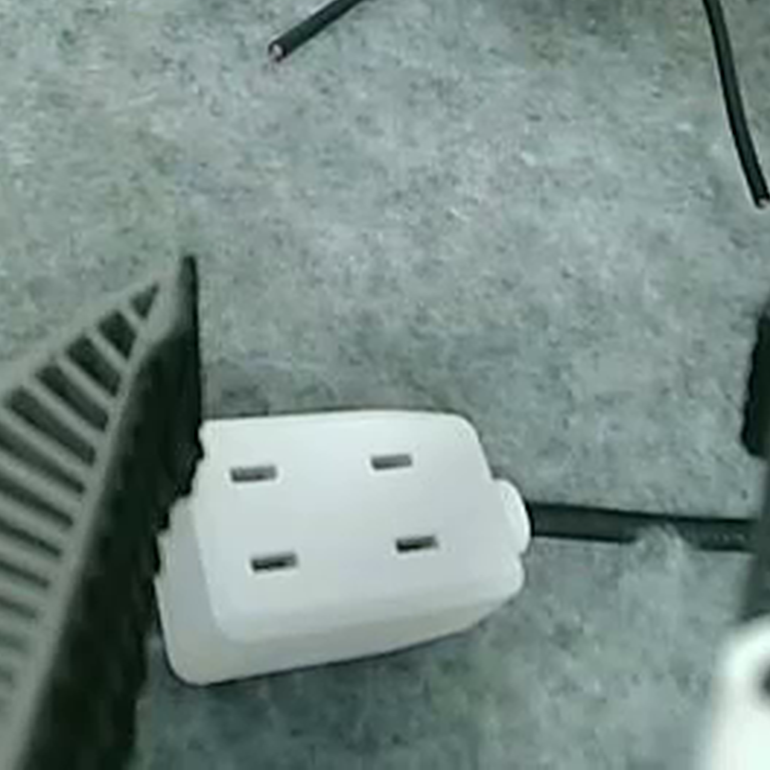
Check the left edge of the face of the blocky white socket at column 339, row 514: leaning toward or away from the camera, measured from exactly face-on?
toward the camera
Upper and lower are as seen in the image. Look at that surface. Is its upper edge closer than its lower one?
no
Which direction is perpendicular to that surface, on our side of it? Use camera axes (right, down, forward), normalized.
(0.41, -0.43, -0.80)
